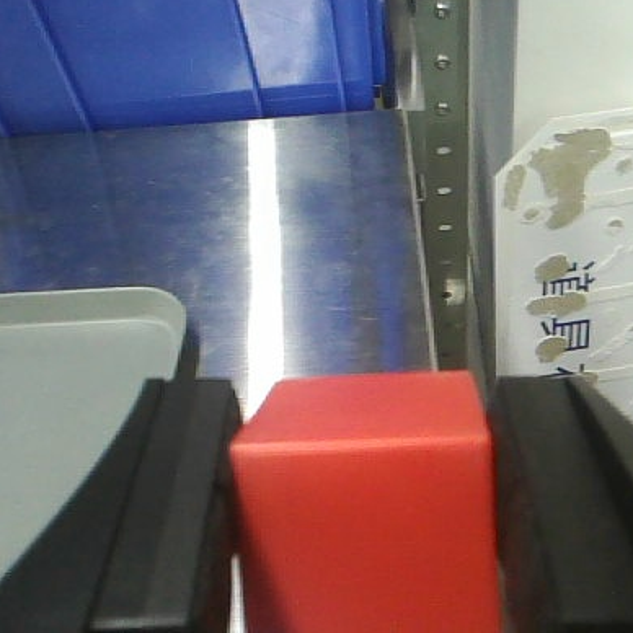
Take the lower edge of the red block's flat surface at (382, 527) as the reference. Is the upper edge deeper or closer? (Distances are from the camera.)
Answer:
closer
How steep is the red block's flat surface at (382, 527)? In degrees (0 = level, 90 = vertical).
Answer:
65°
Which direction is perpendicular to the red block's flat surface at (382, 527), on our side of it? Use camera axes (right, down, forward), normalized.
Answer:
x=-0.06, y=0.32, z=-0.94
